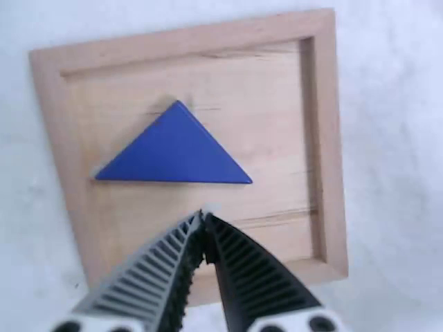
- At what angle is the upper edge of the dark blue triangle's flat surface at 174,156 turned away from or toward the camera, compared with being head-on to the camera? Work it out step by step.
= Normal (right, down, forward): (0.05, 0.18, -0.98)
Result: toward the camera by 9 degrees
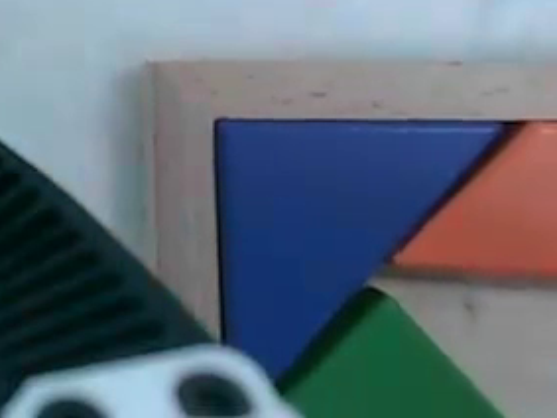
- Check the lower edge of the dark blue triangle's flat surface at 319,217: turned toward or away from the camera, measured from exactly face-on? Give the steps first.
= Normal (right, down, forward): (0.28, 0.15, -0.95)
Result: away from the camera
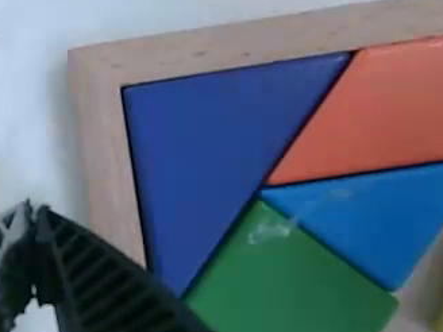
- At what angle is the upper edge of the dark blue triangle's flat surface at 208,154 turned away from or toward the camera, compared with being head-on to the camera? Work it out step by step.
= Normal (right, down, forward): (0.19, 0.05, -0.98)
Result: toward the camera by 2 degrees
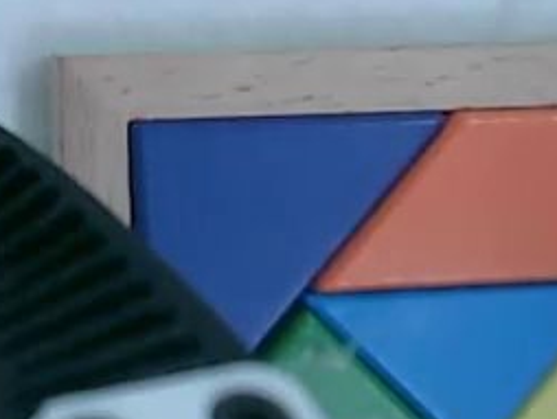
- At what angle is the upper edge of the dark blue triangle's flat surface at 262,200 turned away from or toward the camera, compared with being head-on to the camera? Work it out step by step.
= Normal (right, down, forward): (0.34, 0.16, -0.93)
Result: toward the camera by 9 degrees
